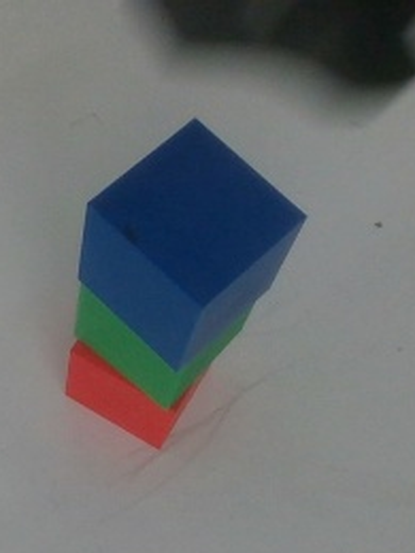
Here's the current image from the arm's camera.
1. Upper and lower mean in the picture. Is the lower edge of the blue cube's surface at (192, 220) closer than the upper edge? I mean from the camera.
Yes.
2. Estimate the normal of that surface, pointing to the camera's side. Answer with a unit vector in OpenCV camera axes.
(0.18, -0.40, -0.90)
